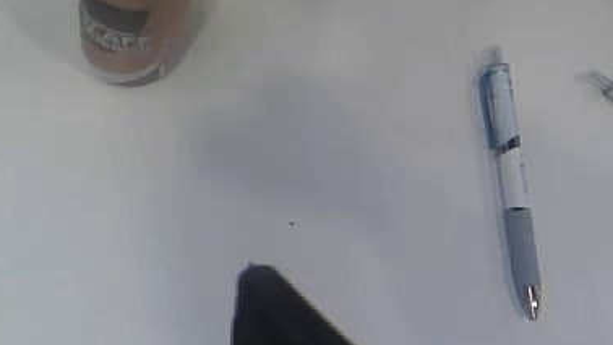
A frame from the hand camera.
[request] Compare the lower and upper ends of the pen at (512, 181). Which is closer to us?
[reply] the lower end
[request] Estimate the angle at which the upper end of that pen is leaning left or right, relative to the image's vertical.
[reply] left by 9 degrees
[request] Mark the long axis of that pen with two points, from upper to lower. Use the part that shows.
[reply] (491, 48) and (533, 319)
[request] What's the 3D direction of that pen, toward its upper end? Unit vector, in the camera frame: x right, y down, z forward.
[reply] x=-0.04, y=-0.95, z=0.31
